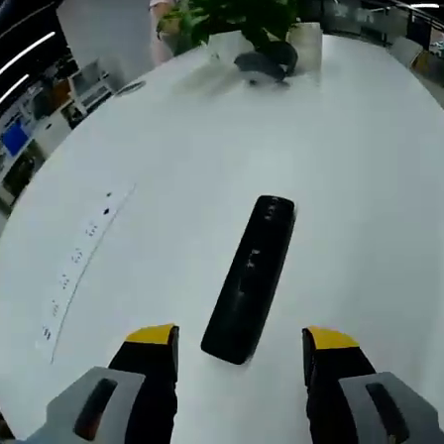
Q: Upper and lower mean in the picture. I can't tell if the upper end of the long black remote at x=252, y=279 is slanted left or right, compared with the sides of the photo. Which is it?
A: Right.
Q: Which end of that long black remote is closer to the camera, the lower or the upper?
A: Lower.
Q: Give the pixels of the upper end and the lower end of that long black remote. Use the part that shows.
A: x=278, y=196 and x=224, y=360
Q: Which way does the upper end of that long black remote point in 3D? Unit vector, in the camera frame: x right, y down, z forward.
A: x=0.36, y=-0.85, z=0.40
